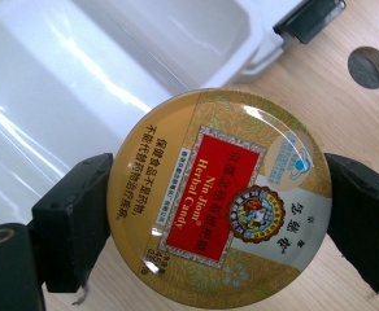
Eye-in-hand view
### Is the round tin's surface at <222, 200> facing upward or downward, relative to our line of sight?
down

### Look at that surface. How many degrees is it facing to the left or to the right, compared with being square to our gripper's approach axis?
1° right

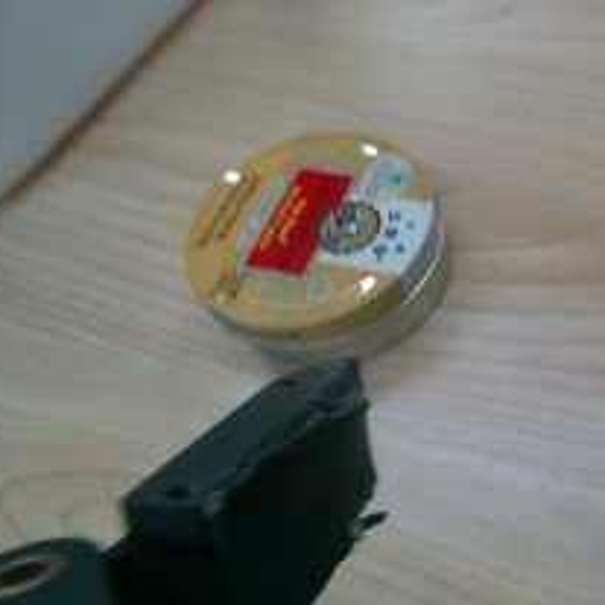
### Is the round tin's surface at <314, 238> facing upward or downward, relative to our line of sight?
up

